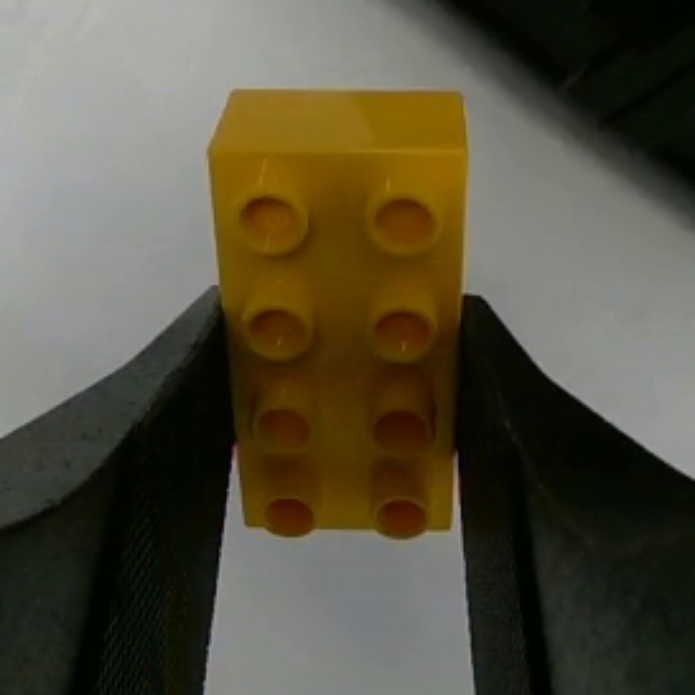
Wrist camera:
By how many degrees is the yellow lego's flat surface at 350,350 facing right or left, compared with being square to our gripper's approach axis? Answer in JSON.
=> {"direction": "left", "degrees": 1}
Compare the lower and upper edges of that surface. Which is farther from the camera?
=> lower
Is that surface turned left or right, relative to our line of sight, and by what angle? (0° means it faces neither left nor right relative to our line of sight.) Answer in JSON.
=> {"direction": "left", "degrees": 4}
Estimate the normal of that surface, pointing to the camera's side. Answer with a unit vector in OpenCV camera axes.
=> [-0.06, 0.60, -0.80]
